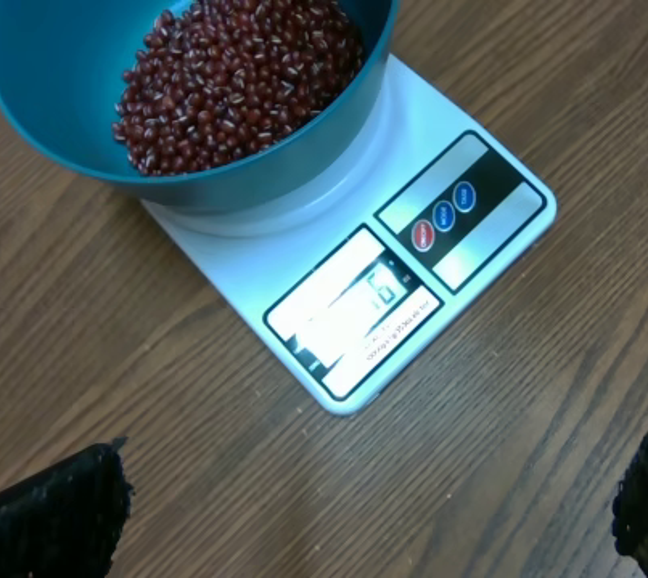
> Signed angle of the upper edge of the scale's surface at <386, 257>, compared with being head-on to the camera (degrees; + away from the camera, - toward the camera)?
16
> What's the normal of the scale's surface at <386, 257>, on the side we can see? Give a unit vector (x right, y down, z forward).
x=-0.14, y=-0.22, z=-0.96
